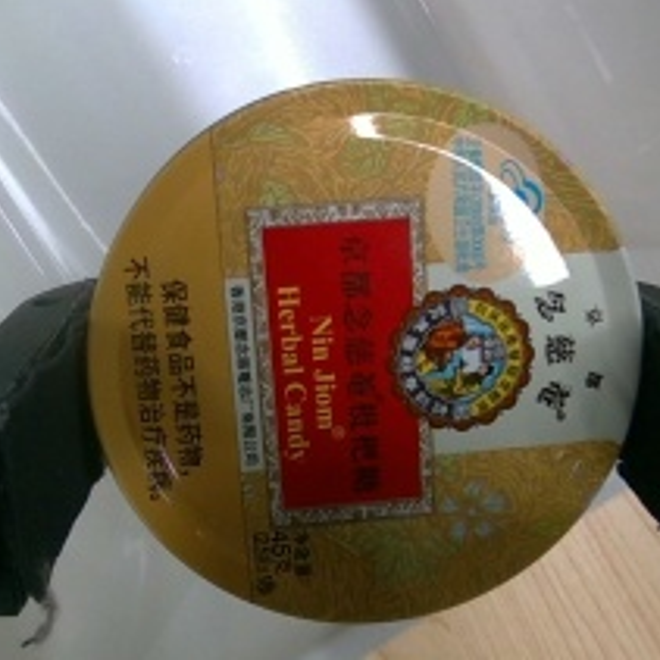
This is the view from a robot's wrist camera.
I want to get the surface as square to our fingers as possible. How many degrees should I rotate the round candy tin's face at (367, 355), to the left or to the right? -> Turn it 2° left
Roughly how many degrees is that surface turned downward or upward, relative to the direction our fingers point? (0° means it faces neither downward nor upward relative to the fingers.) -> 8° up
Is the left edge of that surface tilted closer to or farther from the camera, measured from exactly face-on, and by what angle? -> 8° closer
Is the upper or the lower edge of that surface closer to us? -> Upper
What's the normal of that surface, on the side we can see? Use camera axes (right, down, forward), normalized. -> [0.08, 0.23, -0.97]
